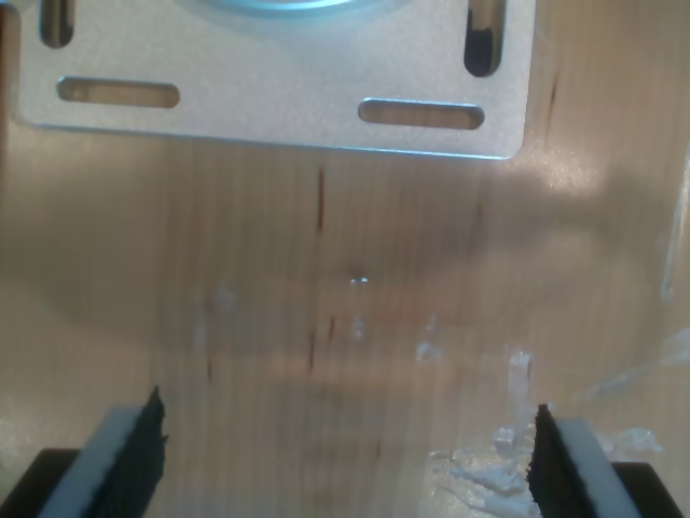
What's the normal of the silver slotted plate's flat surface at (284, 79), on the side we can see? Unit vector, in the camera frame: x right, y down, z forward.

x=-0.05, y=0.13, z=-0.99

